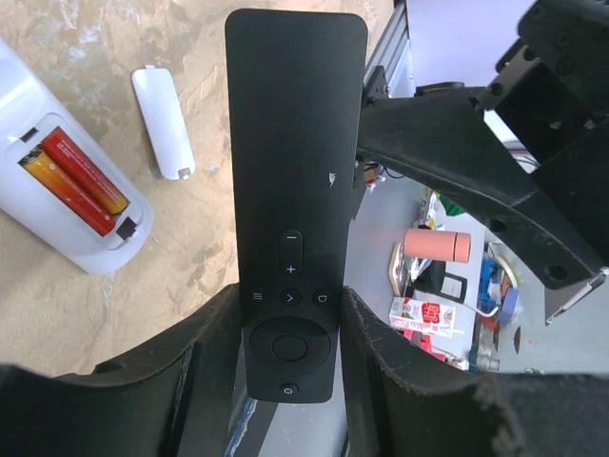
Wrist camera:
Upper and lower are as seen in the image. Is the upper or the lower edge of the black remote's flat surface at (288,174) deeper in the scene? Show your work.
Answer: Normal (right, down, forward): [-0.05, 0.43, -0.90]
Result: The lower edge.
